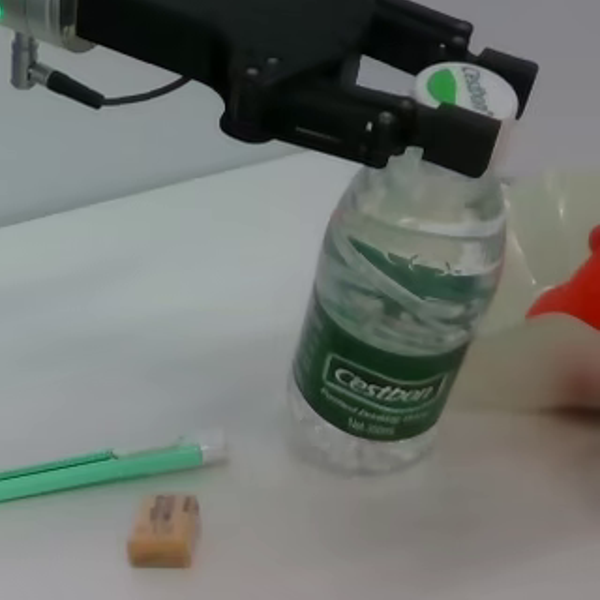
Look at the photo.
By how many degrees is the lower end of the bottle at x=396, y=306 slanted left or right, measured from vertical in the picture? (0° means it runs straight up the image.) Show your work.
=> Ends: lower x=347, y=474; upper x=445, y=141
Result: left by 16 deg
